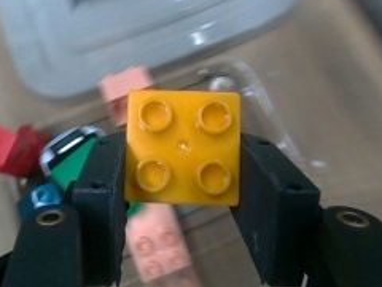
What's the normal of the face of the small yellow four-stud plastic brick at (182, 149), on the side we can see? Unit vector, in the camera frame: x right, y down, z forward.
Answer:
[0.09, -0.04, -1.00]
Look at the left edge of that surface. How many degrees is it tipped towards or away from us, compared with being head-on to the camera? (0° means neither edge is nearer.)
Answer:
4 degrees towards.
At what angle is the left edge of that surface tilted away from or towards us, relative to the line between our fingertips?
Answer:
3 degrees away.
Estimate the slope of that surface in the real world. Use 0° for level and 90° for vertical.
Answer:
14 degrees.
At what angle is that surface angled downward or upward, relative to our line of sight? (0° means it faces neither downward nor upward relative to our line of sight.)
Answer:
1 degree up.
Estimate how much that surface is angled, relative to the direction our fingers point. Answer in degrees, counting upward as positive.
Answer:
20
